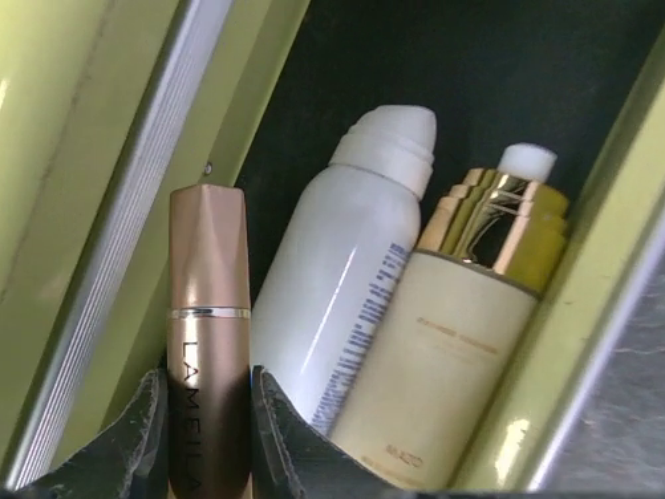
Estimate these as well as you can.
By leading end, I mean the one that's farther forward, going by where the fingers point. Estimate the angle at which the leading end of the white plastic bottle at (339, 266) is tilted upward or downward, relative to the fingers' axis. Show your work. Ends: upper (400, 101); lower (282, 417)
Axis, lower to upper (right, down, forward): x=0.34, y=-0.94, z=0.09
Fingers: x=-0.13, y=-0.69, z=0.71
Result: up by 45°
